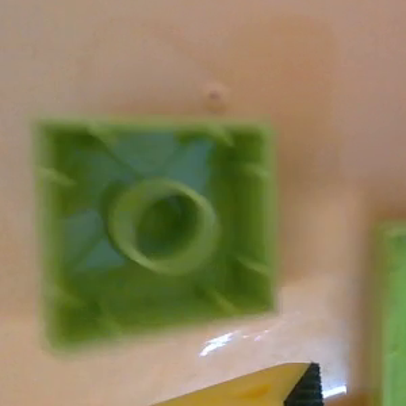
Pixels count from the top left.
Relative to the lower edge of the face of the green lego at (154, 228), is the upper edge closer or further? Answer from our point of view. Closer.
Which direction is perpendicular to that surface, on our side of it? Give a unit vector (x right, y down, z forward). x=-0.06, y=0.21, z=-0.97
